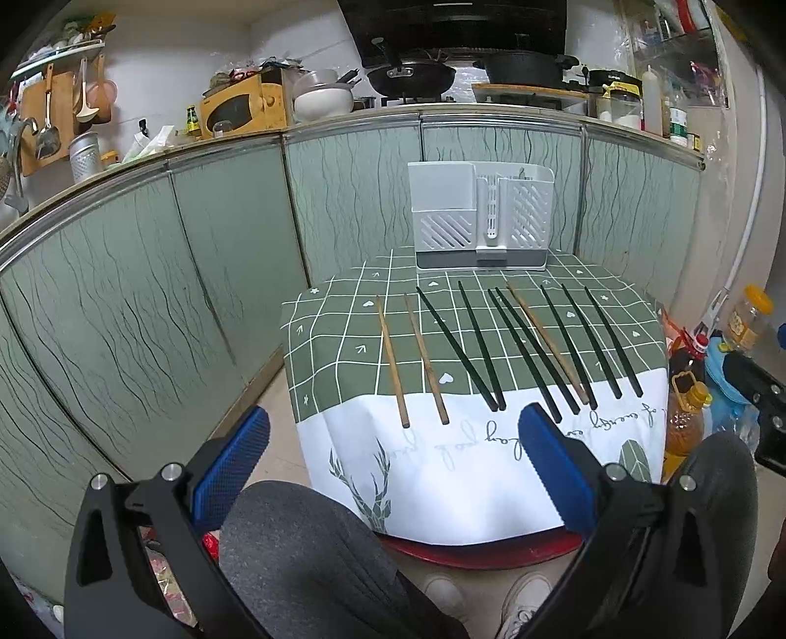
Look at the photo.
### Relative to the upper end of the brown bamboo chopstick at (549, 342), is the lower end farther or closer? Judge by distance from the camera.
closer

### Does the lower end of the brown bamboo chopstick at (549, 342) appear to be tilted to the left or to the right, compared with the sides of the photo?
right

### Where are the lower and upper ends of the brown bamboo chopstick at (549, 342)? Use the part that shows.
(588, 403) and (506, 283)

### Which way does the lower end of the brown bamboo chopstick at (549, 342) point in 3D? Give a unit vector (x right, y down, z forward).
(0.09, 0.58, -0.81)

